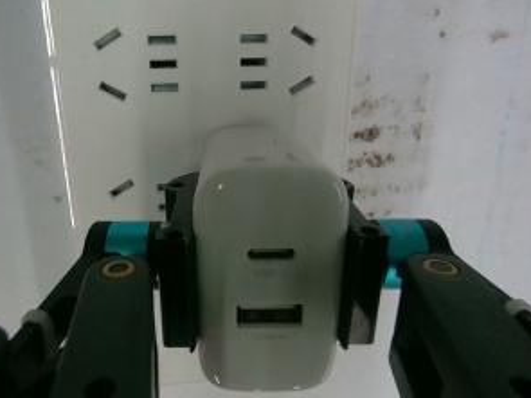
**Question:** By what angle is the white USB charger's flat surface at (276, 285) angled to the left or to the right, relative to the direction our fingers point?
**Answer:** 2° to the right

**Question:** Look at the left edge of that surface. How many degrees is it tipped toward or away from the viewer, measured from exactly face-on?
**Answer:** 12° toward the viewer

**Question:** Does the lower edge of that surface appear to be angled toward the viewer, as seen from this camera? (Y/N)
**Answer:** N

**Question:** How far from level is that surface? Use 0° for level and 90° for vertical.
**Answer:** 5°

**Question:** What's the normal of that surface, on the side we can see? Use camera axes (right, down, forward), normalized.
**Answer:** x=0.17, y=0.31, z=-0.94

